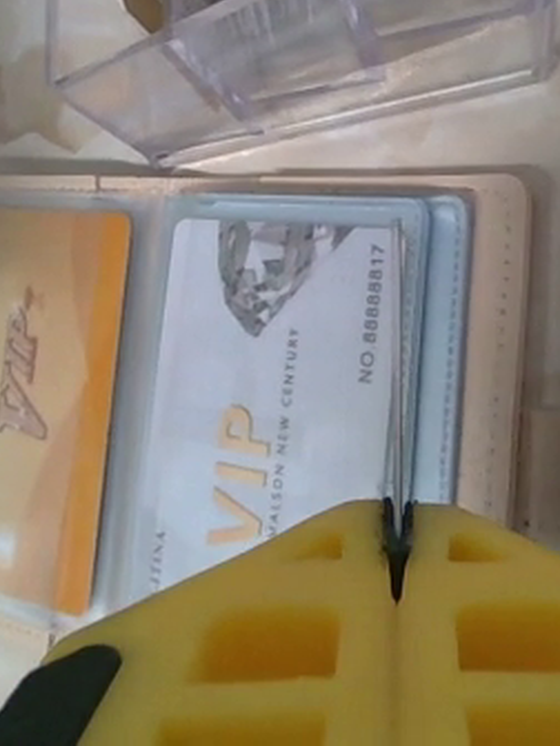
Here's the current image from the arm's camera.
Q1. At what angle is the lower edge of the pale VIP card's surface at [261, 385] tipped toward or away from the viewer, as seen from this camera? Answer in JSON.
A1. {"direction": "toward", "degrees": 8}

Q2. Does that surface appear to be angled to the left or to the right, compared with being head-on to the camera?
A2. left

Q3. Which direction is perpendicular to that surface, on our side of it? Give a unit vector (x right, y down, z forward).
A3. (-0.54, -0.13, -0.83)

